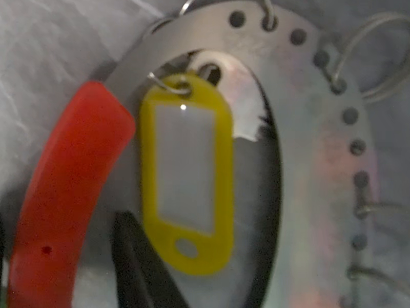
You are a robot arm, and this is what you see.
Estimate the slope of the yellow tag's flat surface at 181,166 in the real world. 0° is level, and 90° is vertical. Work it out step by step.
Normal (right, down, forward): [0.27, 0.44, -0.86]
Up: [0.34, 0.39, -0.86]
Result: 5°

